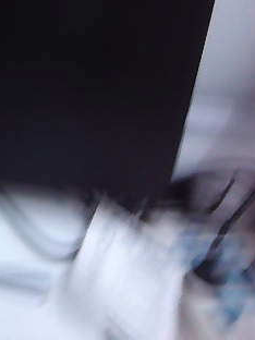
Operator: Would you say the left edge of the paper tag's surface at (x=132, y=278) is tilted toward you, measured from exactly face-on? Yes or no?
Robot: Yes.
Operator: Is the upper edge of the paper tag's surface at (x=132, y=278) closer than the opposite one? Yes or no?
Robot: No.
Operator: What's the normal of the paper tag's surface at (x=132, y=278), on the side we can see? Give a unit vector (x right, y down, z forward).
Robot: [0.53, -0.70, -0.47]
